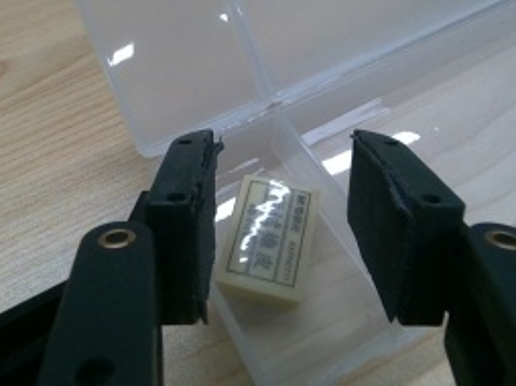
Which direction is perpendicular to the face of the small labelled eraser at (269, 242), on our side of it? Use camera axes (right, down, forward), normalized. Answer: (0.04, -0.41, -0.91)
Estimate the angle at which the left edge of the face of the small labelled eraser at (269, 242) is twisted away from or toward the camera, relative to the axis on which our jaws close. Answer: 0 deg.
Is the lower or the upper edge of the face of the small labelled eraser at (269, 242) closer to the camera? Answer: Lower.
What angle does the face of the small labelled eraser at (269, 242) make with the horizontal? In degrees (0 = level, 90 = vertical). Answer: 2 deg.
